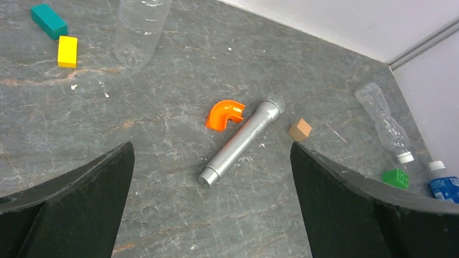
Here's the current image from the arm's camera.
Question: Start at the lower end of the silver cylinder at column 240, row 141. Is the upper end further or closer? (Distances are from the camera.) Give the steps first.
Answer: Ends: upper column 279, row 97; lower column 201, row 185
Axis, lower to upper (right, down, forward): [0.57, -0.59, 0.57]
Result: further

